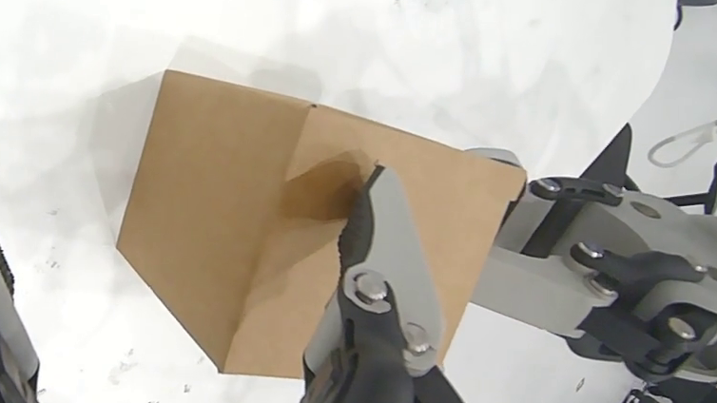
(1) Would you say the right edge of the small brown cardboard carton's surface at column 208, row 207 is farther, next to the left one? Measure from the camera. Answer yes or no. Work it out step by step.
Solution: Normal (right, down, forward): x=-0.55, y=-0.06, z=-0.84
Result: no
